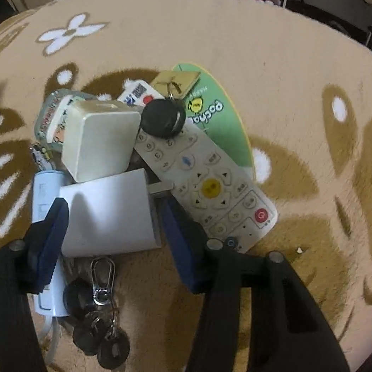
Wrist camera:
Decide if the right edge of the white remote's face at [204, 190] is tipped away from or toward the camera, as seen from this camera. toward
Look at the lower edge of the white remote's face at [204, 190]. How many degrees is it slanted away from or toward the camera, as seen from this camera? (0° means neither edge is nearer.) toward by 4°
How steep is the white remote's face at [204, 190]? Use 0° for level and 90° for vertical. 19°
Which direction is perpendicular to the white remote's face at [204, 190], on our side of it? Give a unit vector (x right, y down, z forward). (-0.26, -0.09, -0.96)
